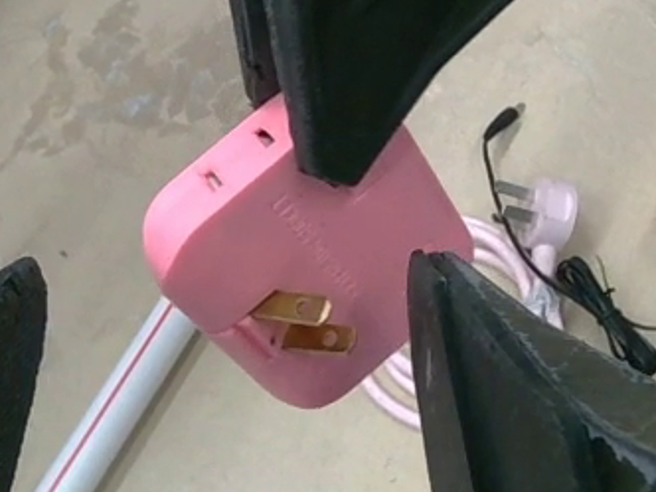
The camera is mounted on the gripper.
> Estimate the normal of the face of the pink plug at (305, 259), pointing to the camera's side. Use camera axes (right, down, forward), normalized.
[0.44, 0.51, -0.73]
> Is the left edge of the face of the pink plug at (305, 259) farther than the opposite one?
Nope.
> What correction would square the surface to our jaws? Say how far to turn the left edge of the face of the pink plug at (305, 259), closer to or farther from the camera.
Turn it farther from the camera by 23°.
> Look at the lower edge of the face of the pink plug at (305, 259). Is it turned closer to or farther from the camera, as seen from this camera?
Farther from the camera.
